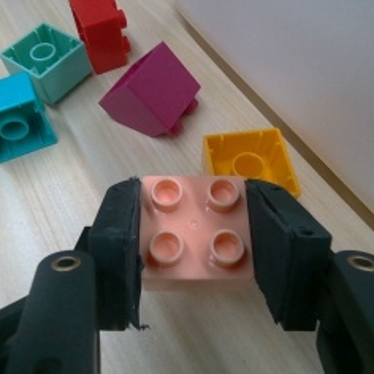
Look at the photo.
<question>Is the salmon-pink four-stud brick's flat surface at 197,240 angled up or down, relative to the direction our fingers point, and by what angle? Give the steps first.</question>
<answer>Normal (right, down, forward): (0.07, -0.43, -0.90)
Fingers: (-0.07, -0.32, 0.95)
Result: 44 deg up.</answer>
